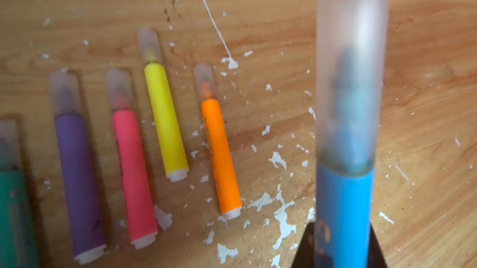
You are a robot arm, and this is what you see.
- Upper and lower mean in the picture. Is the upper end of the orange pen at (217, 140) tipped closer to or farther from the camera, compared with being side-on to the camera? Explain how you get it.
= Ends: upper (200, 63); lower (233, 218)
Axis, lower to upper (right, down, forward): x=-0.24, y=-0.92, z=0.30
Result: farther
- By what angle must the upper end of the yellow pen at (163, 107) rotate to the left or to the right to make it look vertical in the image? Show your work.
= Ends: upper (145, 29); lower (179, 180)
Result: turn it right by 13°
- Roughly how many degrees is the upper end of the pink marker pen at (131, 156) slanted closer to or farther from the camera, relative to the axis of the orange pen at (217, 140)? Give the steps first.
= Ends: upper (115, 68); lower (146, 246)
Axis, lower to upper (right, down, forward): x=-0.29, y=-0.92, z=0.25
Other ends: upper (200, 63); lower (233, 218)
Other axis, lower to upper: x=-0.24, y=-0.92, z=0.30
Result: closer by 2°
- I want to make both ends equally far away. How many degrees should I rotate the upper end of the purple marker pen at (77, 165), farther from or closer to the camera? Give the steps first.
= Ends: upper (63, 72); lower (90, 261)
Axis, lower to upper (right, down, forward): x=-0.31, y=-0.91, z=0.27
Result: turn it closer to the camera by 19°
